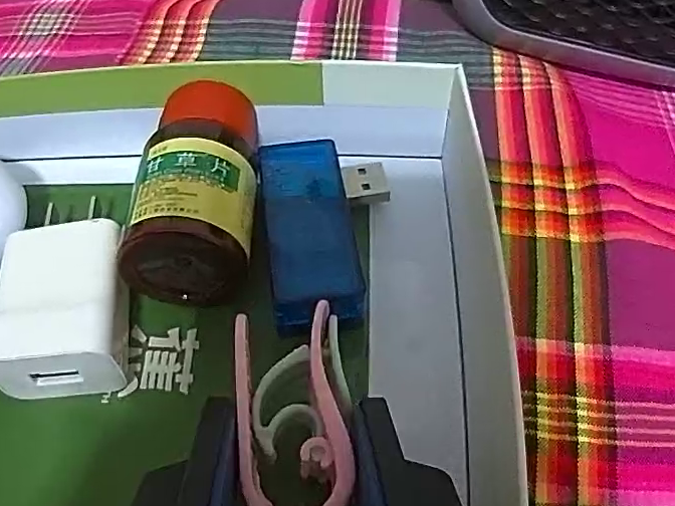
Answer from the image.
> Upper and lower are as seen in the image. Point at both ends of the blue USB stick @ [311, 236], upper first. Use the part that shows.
[299, 141] and [322, 331]
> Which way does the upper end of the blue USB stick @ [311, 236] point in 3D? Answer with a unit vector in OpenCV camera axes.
(-0.12, -0.81, 0.57)
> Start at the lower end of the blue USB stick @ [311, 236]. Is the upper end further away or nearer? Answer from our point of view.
Further away.
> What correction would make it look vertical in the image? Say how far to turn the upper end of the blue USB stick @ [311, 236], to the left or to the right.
Turn it to the right by 7°.
